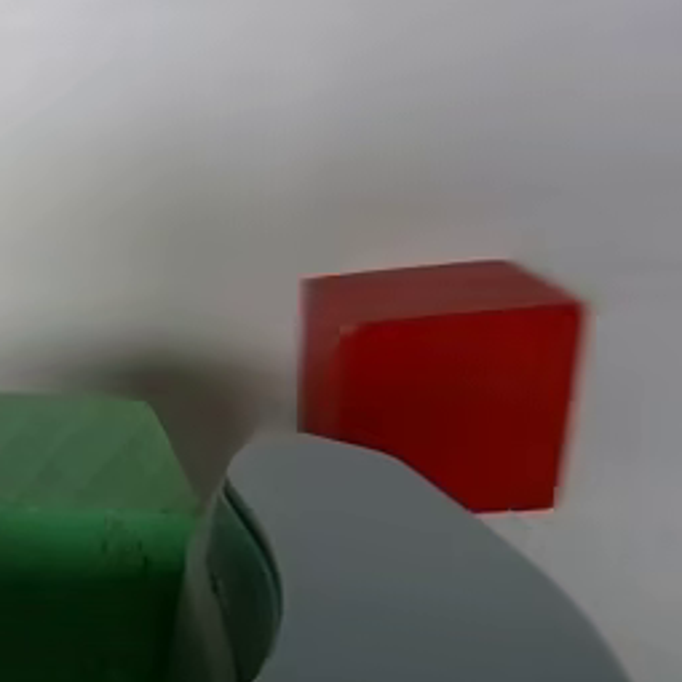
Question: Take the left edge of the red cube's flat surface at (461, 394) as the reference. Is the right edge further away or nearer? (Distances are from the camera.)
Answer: further away

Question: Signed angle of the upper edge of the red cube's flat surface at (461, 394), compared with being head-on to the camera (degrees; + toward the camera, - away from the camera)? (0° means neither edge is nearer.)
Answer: 18

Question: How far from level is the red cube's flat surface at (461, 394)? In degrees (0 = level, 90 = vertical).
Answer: 2 deg

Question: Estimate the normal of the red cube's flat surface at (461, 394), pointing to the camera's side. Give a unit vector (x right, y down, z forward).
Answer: [0.22, 0.24, -0.95]

